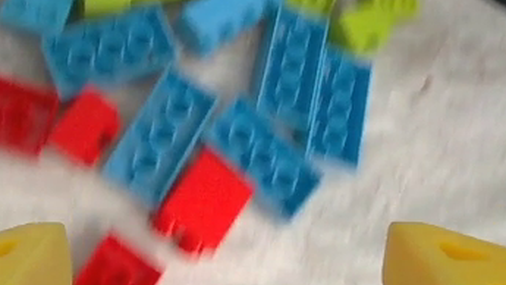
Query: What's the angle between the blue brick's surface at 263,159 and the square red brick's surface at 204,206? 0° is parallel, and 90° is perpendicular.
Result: 4°.
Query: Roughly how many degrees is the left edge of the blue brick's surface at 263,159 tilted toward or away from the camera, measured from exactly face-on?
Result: 19° toward.
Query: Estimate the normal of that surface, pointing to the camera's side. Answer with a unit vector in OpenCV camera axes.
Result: [0.30, -0.16, -0.94]
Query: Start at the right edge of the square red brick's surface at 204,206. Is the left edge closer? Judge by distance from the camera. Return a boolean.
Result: True
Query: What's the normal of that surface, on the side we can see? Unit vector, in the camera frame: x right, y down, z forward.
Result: [0.36, -0.19, -0.92]
